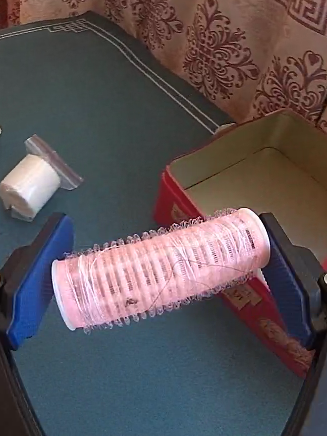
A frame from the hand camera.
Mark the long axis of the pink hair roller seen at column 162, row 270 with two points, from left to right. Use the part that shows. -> column 56, row 301 and column 265, row 229
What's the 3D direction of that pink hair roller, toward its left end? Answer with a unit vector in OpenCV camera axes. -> (-0.93, 0.30, -0.20)
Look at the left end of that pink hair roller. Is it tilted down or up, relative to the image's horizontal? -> down
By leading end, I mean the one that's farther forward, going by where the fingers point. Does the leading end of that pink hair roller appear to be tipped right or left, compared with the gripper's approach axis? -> right
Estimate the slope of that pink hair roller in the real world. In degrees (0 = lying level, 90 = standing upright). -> 8°
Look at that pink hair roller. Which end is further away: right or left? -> the right end
